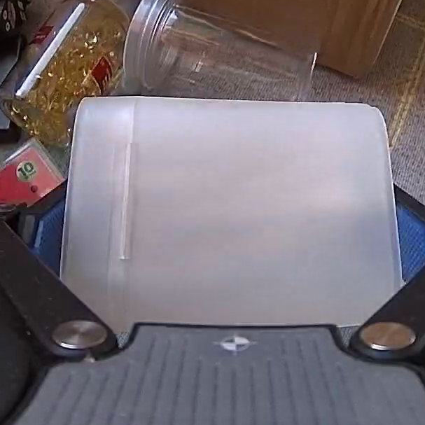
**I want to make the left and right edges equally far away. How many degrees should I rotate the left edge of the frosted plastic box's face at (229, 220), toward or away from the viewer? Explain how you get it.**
Normal (right, down, forward): x=0.07, y=-0.17, z=-0.98
Result: turn it 6° away from the viewer

